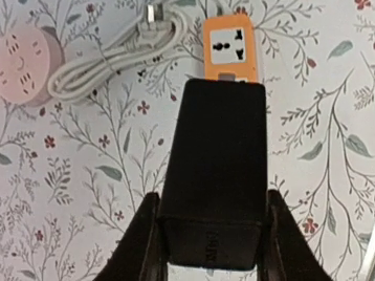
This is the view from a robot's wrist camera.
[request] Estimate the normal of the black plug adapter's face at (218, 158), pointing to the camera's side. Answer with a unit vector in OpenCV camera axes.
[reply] (-0.03, -0.58, -0.81)
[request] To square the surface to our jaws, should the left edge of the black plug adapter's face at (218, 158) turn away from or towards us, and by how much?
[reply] Turn it away from us by 1 degree.
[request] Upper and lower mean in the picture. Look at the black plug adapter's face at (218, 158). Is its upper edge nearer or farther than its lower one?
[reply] Farther.
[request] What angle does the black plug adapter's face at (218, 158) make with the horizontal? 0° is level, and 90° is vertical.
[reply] 41 degrees.
